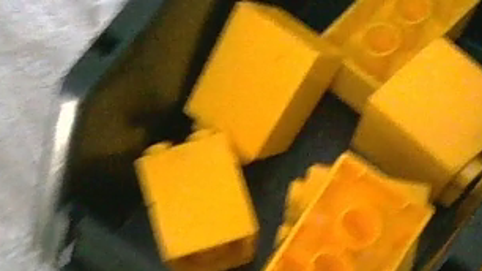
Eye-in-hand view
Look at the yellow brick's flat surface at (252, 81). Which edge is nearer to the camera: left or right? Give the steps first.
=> Normal (right, down, forward): [-0.37, 0.16, -0.91]
Result: right
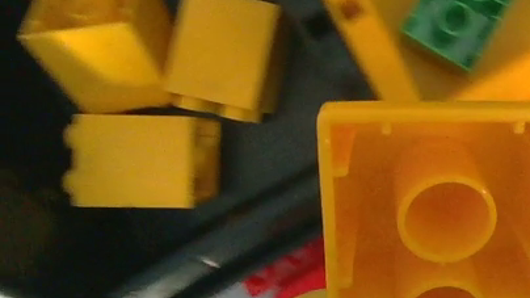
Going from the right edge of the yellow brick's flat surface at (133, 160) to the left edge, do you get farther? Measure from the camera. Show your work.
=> Normal (right, down, forward): [-0.20, 0.03, -0.98]
Result: yes
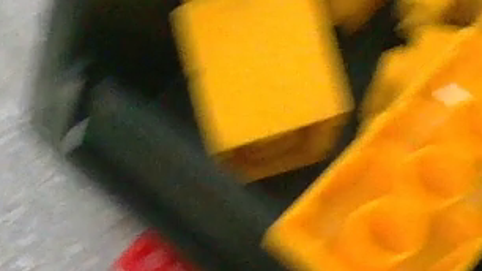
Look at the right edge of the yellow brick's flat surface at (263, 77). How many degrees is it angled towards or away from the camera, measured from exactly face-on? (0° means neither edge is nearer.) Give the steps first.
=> Normal (right, down, forward): [0.01, -0.36, -0.93]
Result: away by 2 deg
